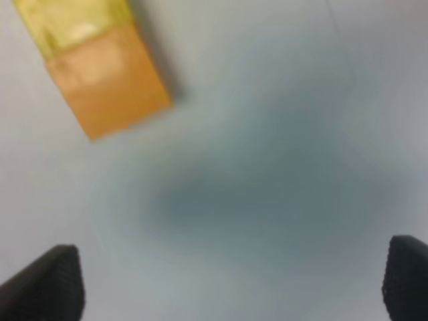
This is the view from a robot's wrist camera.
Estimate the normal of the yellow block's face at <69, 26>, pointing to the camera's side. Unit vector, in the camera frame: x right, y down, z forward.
(0.12, 0.33, -0.94)
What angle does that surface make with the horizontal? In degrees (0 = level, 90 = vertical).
6 degrees
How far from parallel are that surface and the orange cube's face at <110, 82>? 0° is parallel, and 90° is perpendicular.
1 degree
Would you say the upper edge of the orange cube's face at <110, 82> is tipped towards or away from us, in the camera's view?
towards us
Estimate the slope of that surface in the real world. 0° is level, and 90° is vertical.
5 degrees
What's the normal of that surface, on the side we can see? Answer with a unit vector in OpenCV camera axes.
(0.15, 0.32, -0.94)
